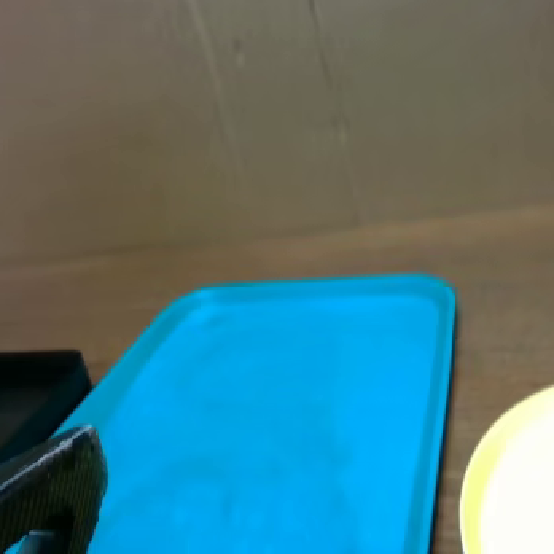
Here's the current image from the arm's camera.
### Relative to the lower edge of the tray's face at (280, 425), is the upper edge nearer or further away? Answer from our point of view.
further away

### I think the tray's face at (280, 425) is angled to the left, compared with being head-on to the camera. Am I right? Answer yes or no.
yes

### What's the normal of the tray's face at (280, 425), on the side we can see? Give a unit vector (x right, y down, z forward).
x=-0.28, y=-0.85, z=-0.45

